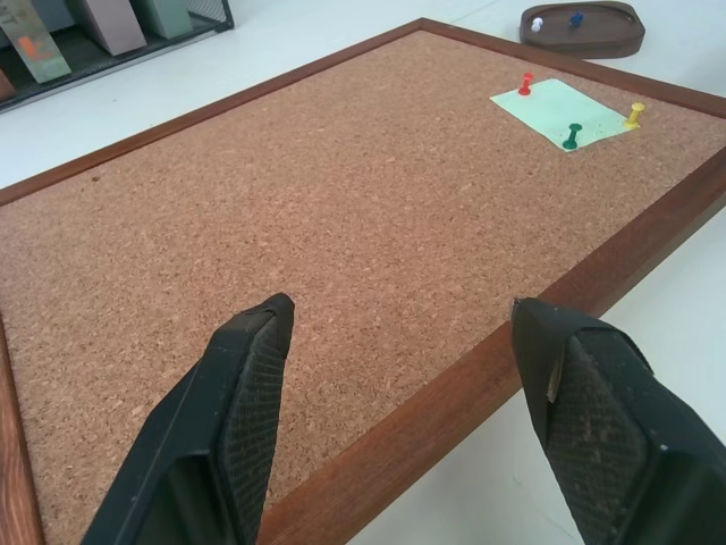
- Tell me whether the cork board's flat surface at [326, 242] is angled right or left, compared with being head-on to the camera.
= left
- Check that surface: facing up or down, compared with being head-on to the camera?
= up
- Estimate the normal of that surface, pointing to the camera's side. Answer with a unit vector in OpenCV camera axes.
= [-0.12, -0.69, -0.71]
